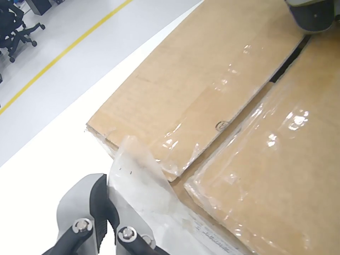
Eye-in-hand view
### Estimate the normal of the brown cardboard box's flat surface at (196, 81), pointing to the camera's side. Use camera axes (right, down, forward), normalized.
[-0.11, -0.61, -0.78]

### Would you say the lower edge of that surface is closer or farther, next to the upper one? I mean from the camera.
Closer

